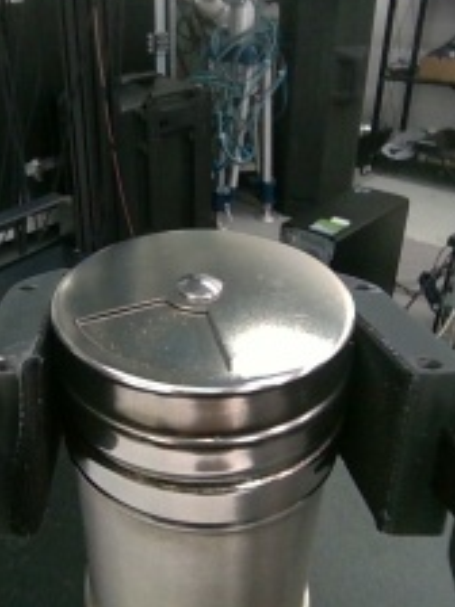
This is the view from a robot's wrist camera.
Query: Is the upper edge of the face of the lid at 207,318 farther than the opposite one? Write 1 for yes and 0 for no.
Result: 1
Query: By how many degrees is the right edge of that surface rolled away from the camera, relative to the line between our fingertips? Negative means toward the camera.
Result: -2
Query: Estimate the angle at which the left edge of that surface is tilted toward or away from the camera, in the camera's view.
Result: 4 deg toward the camera
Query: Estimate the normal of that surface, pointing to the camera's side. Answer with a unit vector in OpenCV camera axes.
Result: x=0.06, y=-0.85, z=-0.53
